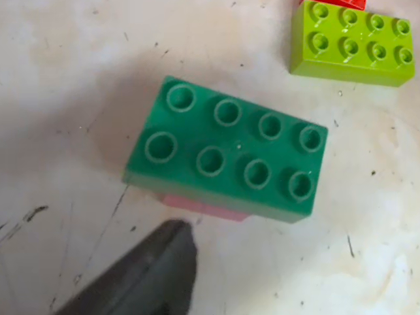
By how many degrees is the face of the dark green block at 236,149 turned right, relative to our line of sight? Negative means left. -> 14
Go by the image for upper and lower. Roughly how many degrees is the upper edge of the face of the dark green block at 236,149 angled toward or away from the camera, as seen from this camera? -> Away by 17 deg
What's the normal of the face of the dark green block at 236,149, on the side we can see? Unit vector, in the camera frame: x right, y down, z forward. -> [0.18, -0.27, -0.94]
